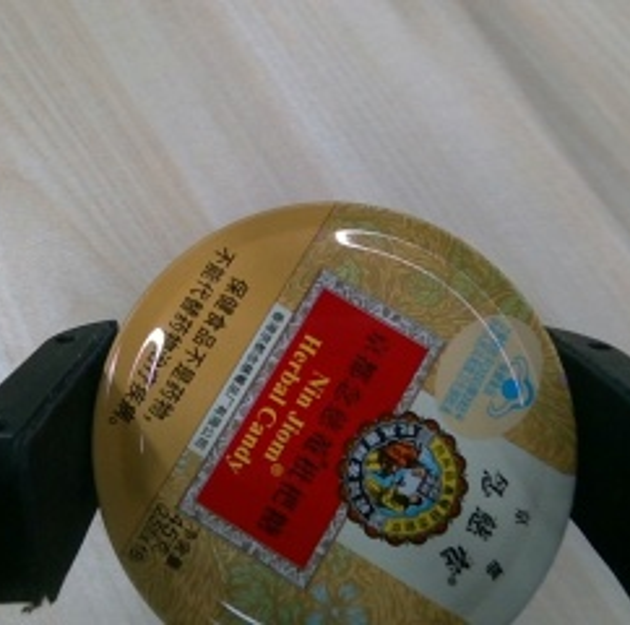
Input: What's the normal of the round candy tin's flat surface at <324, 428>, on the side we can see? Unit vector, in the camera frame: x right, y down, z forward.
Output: [0.07, -0.13, -0.99]
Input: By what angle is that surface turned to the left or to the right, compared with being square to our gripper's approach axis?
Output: left by 1 deg
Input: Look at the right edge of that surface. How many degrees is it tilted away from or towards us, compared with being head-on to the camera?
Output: away by 5 deg
